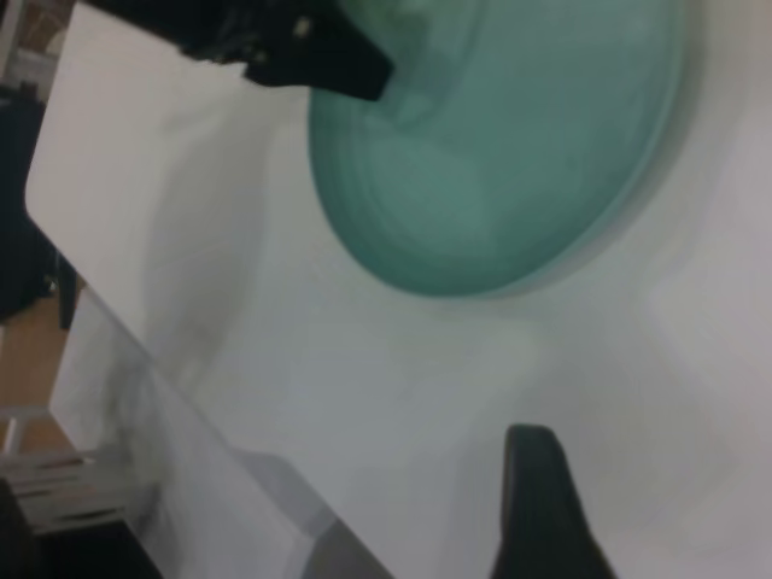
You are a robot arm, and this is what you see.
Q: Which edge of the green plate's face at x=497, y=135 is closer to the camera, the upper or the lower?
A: Lower.
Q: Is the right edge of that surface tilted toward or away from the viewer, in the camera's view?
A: Toward.
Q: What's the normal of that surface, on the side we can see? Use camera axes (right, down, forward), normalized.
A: [-0.66, -0.08, -0.75]
